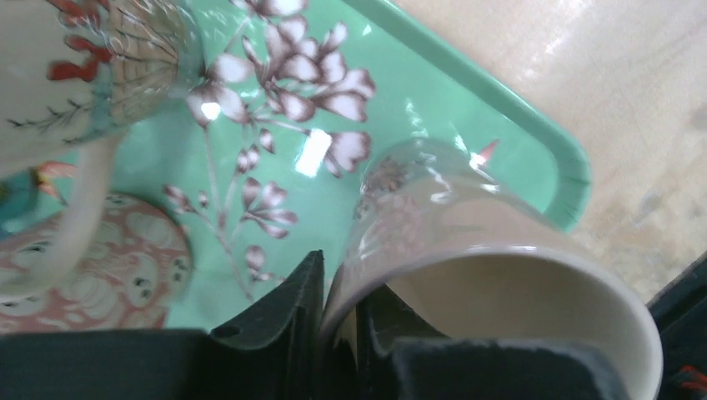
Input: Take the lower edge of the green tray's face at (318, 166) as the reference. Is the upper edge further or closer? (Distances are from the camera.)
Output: closer
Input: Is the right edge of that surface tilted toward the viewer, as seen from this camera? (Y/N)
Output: Y
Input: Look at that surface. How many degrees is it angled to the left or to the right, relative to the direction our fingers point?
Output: 4° to the left
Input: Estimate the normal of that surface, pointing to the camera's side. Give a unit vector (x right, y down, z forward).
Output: x=-0.07, y=0.38, z=-0.92
